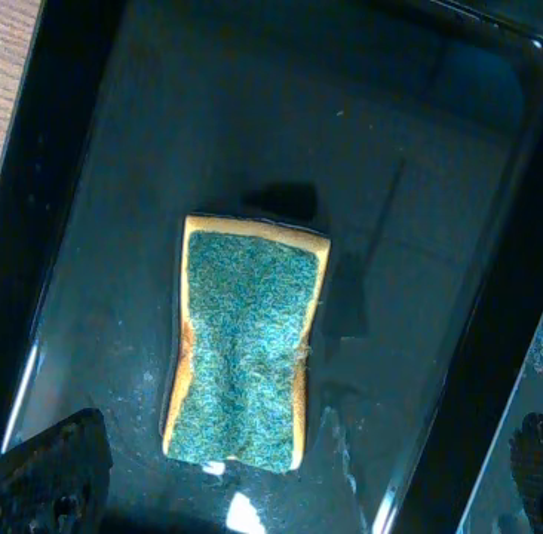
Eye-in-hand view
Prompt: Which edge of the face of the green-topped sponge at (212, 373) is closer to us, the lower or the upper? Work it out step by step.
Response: Normal (right, down, forward): [0.00, 0.18, -0.98]
Result: the upper edge

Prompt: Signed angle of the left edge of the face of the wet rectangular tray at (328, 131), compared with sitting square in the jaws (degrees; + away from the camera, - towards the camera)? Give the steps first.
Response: Normal (right, down, forward): [-0.01, 0.13, -0.99]
Line between the fingertips: [1.00, 0.01, -0.08]
Result: -4

